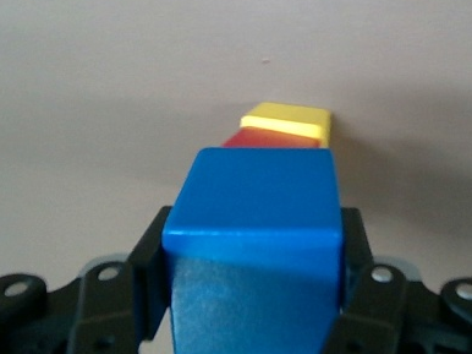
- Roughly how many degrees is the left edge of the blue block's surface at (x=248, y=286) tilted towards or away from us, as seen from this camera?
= 7 deg away.
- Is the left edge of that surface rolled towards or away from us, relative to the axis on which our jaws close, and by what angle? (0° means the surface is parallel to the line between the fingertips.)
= 2 deg away.
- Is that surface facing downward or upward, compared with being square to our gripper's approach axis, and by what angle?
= 2 deg down.
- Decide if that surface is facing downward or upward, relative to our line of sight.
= Down.
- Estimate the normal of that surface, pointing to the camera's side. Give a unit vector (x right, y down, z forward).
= x=-0.14, y=0.38, z=-0.91
